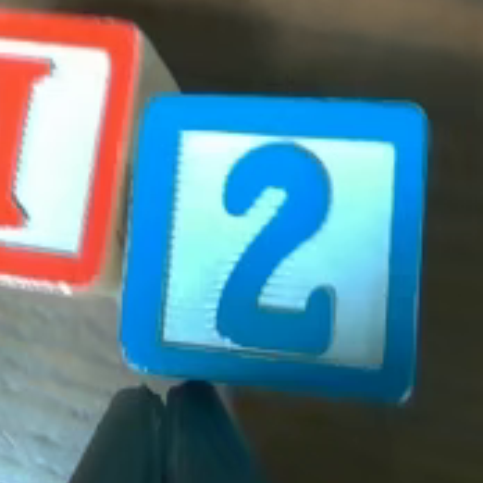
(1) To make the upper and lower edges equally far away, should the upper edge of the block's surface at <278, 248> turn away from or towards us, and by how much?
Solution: turn it towards us by 6 degrees
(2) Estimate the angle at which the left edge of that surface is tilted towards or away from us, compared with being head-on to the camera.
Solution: away by 4 degrees
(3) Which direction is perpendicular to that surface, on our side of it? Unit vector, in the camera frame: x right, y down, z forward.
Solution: (-0.11, -0.11, -0.99)
